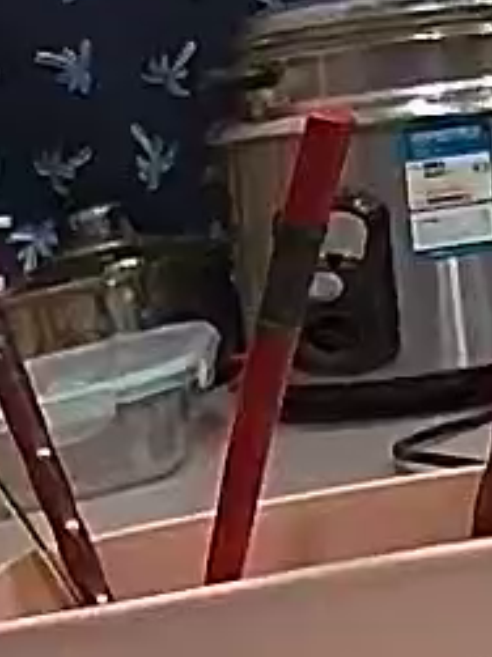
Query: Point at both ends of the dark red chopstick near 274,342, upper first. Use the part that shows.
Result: 337,105 and 221,583
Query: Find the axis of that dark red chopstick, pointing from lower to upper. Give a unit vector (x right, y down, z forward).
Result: (0.17, -0.92, -0.36)
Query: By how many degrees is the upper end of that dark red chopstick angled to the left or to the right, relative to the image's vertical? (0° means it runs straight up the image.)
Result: 14 degrees to the right.
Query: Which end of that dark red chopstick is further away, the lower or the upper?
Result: The lower end.
